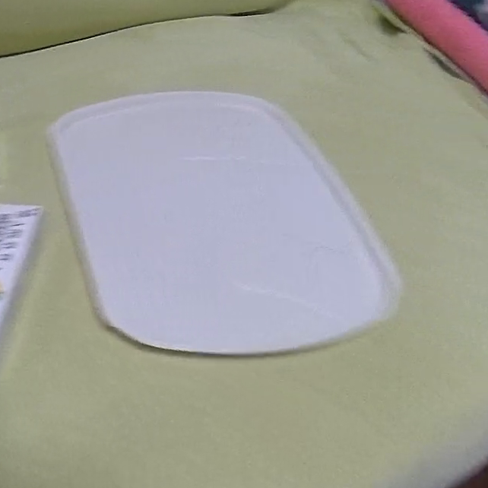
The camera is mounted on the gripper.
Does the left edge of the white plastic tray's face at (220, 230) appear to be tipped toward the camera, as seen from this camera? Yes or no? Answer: yes
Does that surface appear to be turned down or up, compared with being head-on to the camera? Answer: up
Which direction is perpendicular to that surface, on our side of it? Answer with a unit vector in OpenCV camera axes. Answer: [0.18, -0.71, -0.68]
